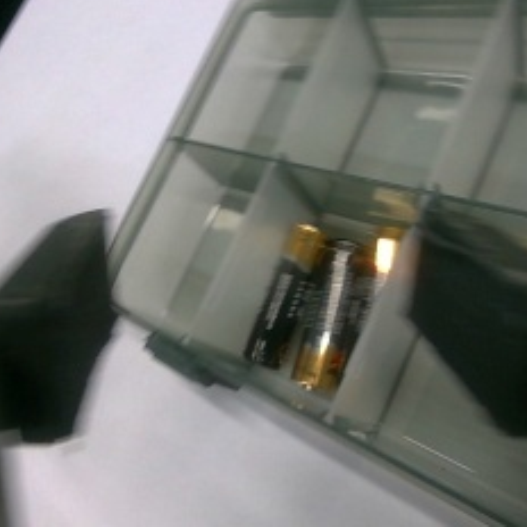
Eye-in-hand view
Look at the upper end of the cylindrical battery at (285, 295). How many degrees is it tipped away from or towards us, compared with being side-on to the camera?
5° away from us
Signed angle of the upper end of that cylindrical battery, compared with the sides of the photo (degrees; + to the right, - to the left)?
20
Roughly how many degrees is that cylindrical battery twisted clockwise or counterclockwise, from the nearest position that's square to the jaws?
22° clockwise
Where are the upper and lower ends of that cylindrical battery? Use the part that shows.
(309, 225) and (260, 364)
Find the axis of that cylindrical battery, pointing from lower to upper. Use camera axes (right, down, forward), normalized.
(0.34, -0.93, 0.13)
